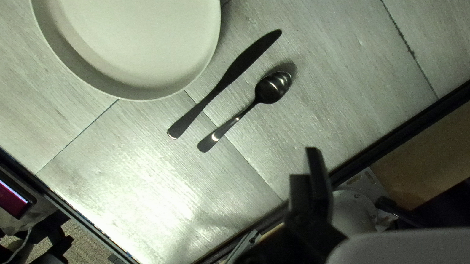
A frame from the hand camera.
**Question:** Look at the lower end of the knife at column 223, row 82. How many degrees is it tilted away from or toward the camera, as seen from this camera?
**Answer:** away by 14 degrees

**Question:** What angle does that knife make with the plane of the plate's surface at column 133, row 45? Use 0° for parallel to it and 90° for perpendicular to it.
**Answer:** 1 degree

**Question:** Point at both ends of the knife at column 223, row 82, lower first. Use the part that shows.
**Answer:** column 169, row 136 and column 278, row 27

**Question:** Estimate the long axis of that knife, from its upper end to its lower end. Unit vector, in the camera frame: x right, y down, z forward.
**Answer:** [-0.69, 0.65, 0.31]

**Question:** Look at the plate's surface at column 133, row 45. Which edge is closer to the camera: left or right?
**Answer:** right

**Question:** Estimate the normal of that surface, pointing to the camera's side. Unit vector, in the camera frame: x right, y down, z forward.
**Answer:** [-0.12, 0.31, -0.94]

